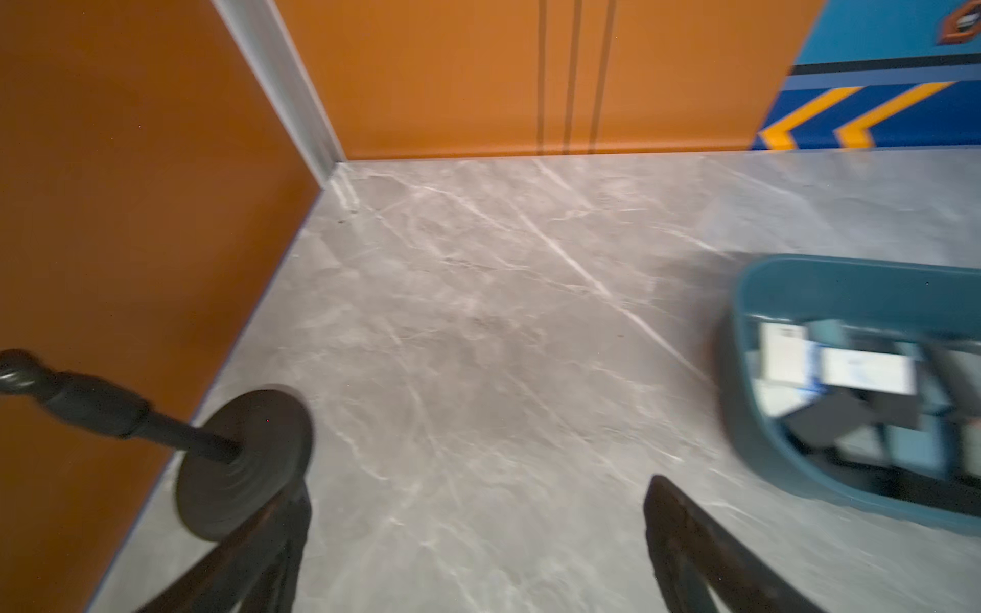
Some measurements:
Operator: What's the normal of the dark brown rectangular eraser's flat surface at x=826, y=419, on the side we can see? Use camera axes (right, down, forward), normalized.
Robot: x=-0.42, y=-0.41, z=-0.81
